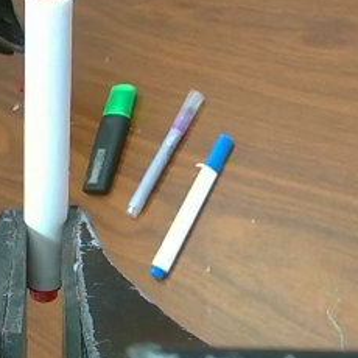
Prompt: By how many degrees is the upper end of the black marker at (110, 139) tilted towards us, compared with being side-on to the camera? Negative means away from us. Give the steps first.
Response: Ends: upper (126, 83); lower (94, 194)
Axis, lower to upper (right, down, forward): (0.21, -0.90, 0.38)
Result: -24

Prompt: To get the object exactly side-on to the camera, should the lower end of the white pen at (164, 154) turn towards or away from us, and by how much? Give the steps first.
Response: Ends: lower (130, 215); upper (198, 92)
Axis, upper to lower (right, down, forward): (-0.45, 0.84, -0.29)
Result: Turn it away from us by 19°.

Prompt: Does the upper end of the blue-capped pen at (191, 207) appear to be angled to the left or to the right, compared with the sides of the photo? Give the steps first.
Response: Ends: upper (228, 136); lower (154, 277)
Result: To the right.

